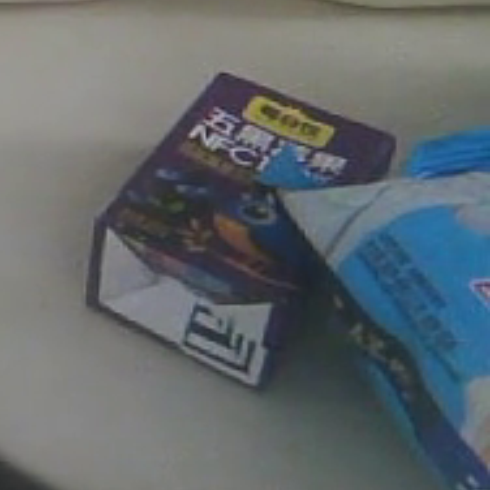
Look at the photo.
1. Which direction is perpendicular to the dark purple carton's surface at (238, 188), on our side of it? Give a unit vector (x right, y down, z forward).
[0.22, -0.72, -0.66]
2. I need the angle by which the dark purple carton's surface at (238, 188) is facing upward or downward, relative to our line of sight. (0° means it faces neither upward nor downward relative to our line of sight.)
50 deg upward
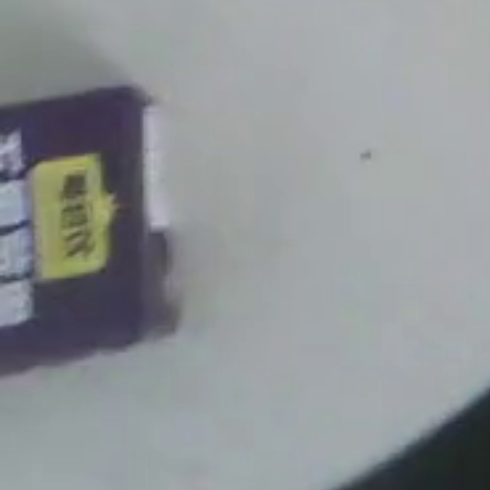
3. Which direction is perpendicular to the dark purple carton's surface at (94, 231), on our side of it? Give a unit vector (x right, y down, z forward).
[-0.16, -0.07, -0.98]
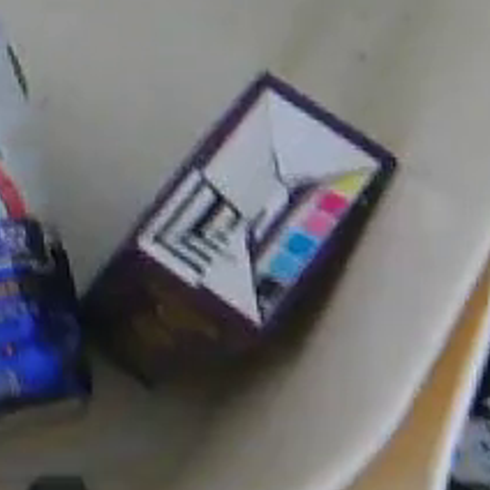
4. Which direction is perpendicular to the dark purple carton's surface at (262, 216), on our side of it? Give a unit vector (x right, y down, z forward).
[0.20, -0.30, -0.93]
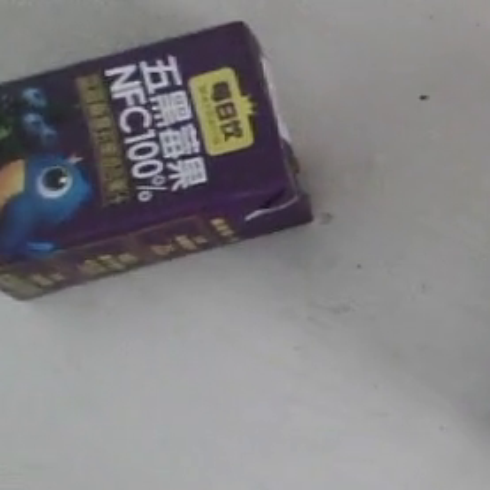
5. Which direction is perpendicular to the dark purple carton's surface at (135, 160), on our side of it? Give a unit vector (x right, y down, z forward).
[-0.27, -0.31, -0.91]
